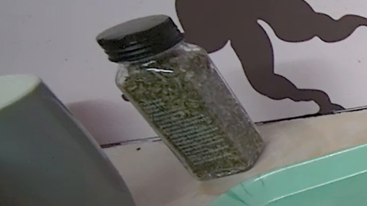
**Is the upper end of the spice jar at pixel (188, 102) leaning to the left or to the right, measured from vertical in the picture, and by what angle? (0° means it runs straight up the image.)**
36° left

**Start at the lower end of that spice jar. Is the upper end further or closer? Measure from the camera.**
closer

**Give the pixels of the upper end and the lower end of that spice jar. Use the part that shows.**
(128, 21) and (239, 173)

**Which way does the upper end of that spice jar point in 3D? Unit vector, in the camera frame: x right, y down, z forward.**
[-0.47, -0.84, -0.26]

